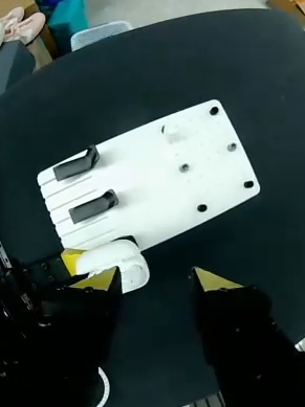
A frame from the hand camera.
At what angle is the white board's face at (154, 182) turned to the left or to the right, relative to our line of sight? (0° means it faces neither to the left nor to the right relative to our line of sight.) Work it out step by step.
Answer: Normal (right, down, forward): [0.05, 0.01, -1.00]
Result: 3 deg to the right
